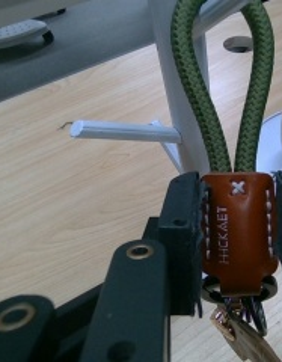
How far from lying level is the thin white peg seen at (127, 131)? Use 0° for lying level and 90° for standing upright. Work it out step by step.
Ends: right (180, 135); left (70, 128)
Axis, left to right (right, down, forward): x=0.80, y=-0.06, z=0.60
Up: x=-0.20, y=-0.63, z=-0.75
Result: 35°
